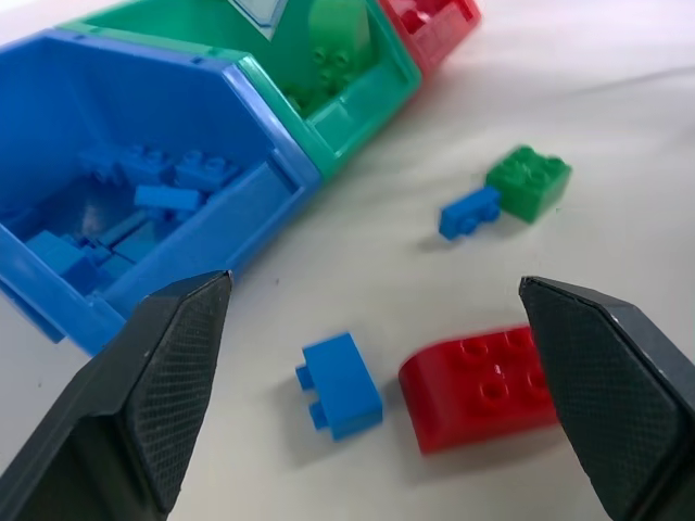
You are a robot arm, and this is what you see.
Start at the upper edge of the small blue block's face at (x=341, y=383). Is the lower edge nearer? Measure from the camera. yes
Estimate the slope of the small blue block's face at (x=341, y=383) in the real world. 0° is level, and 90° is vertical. 2°
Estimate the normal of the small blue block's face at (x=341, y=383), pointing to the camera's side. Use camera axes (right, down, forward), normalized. x=-0.09, y=-0.67, z=-0.74
